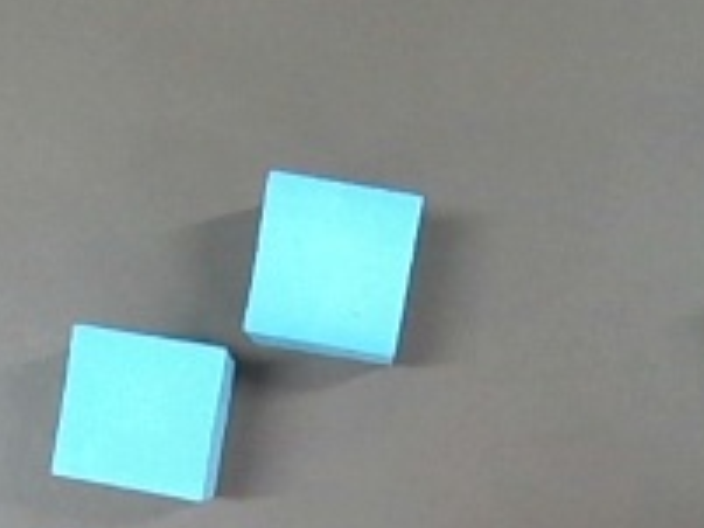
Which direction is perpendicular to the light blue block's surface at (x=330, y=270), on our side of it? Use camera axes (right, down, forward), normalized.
x=-0.01, y=-0.12, z=-0.99
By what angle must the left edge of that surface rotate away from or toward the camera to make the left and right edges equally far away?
turn it toward the camera by 2°
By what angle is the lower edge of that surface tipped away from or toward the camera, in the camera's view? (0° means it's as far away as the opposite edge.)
toward by 7°
